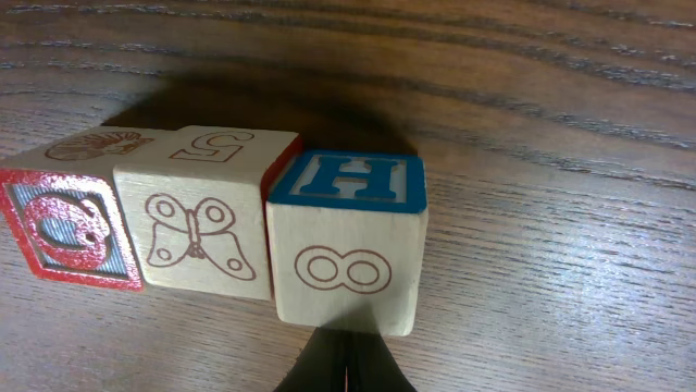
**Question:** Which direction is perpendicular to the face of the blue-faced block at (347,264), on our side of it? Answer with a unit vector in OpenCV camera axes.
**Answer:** x=-0.12, y=0.44, z=-0.89

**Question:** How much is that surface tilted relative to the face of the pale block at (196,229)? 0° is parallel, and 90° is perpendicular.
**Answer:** 1 degree.

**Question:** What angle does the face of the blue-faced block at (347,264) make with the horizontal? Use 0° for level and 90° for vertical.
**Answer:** 2 degrees.

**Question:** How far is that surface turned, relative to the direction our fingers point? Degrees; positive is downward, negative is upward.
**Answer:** 1

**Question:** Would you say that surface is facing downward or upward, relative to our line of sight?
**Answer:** Down.

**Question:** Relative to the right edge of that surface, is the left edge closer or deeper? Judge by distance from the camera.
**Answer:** Deeper.

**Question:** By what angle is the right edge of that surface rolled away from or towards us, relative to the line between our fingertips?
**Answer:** Towards by 7 degrees.

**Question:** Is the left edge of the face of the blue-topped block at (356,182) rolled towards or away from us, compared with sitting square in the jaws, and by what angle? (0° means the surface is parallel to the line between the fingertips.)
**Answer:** Towards by 1 degree.

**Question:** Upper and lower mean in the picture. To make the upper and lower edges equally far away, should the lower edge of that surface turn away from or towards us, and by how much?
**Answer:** Turn it away from us by 64 degrees.

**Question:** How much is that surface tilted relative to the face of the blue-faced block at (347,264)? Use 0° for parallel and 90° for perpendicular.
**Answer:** 88 degrees.

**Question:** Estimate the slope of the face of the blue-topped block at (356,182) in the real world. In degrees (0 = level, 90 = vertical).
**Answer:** 88 degrees.

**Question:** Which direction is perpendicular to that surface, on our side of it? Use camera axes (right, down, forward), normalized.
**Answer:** x=0.02, y=-0.88, z=-0.48

